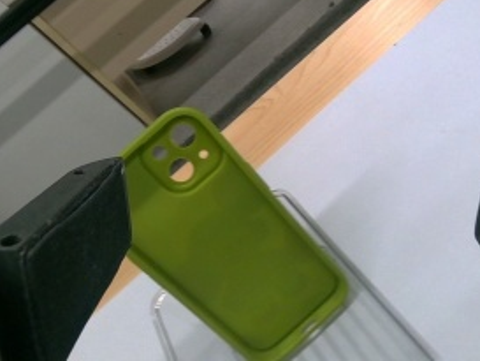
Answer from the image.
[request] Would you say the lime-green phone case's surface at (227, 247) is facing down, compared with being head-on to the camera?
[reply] yes
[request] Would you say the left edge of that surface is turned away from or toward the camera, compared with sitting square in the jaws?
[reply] toward
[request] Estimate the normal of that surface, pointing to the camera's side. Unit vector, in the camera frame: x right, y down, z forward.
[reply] [0.17, 0.30, -0.94]
